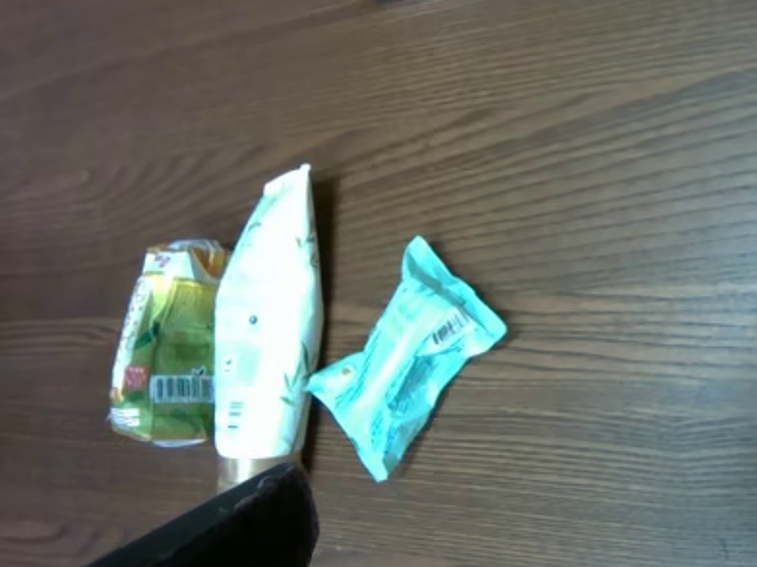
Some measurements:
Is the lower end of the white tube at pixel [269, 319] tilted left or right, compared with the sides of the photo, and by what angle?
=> 6 degrees left
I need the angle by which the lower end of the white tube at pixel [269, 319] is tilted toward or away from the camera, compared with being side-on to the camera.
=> 1 degree toward the camera
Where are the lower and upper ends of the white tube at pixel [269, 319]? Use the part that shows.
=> [253, 485] and [286, 162]
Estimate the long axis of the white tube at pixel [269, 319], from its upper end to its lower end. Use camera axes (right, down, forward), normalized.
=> (-0.07, 0.99, -0.07)
